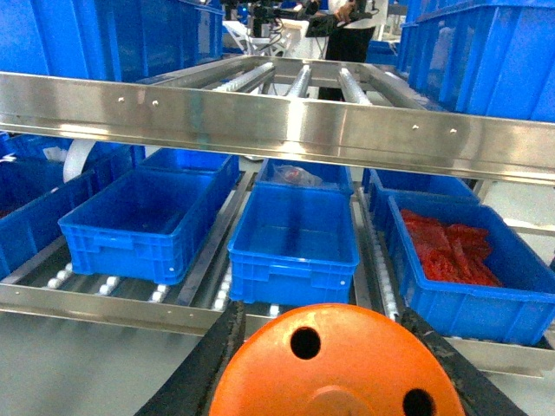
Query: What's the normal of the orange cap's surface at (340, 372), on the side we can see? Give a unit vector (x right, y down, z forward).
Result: x=-0.04, y=-0.54, z=-0.84
